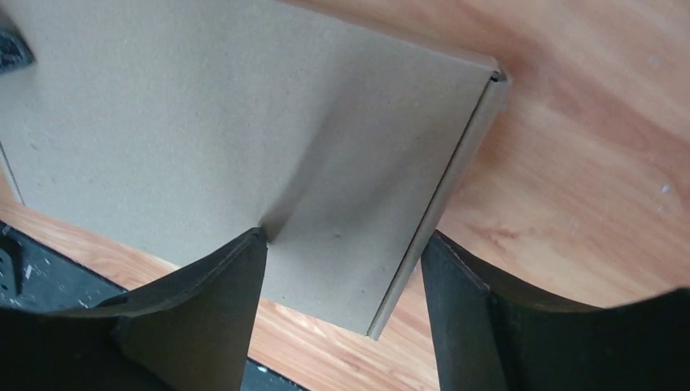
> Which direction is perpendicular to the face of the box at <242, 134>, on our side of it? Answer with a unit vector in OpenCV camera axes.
x=-0.21, y=0.50, z=-0.84
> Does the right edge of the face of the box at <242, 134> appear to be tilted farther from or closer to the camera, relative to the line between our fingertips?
closer to the camera
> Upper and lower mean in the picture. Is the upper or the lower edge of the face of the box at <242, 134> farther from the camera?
the lower edge
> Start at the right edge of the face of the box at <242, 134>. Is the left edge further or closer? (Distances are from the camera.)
further
